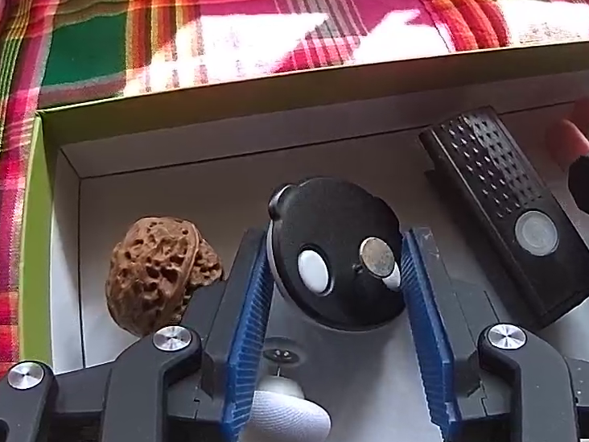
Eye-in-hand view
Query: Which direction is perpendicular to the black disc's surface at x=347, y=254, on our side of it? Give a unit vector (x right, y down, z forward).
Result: x=0.47, y=-0.30, z=-0.83
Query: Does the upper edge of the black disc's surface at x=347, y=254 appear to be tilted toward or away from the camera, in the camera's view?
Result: away from the camera
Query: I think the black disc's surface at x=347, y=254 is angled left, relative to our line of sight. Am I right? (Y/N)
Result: N
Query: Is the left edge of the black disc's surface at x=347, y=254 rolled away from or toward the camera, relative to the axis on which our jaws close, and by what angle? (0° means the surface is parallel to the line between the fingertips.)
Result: toward the camera by 32 degrees
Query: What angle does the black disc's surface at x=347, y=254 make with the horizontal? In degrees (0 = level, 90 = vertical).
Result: 28 degrees
